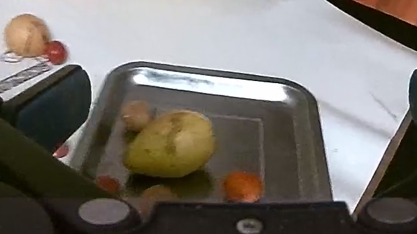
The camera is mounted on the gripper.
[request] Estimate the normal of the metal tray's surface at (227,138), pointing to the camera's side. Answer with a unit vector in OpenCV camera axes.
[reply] [0.12, -0.76, -0.64]
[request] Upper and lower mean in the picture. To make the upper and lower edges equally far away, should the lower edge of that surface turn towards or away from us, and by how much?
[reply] Turn it away from us by 48 degrees
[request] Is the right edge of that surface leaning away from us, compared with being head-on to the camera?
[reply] Yes
